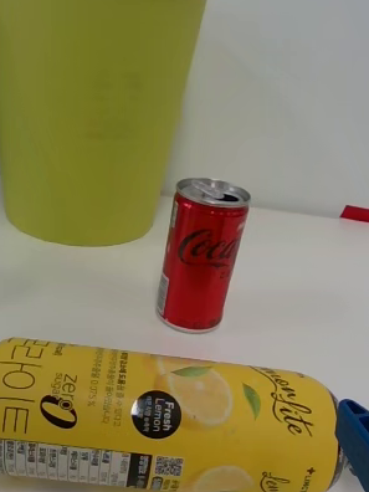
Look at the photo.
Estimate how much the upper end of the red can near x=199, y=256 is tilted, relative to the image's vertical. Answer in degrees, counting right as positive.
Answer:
12
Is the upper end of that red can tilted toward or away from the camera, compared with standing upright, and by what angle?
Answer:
0°.
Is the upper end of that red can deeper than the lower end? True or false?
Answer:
False.
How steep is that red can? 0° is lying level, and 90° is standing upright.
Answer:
90°.
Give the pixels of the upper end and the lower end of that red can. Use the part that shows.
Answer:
x=215, y=180 and x=183, y=330
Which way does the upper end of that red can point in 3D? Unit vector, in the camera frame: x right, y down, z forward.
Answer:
x=0.17, y=-0.89, z=-0.42
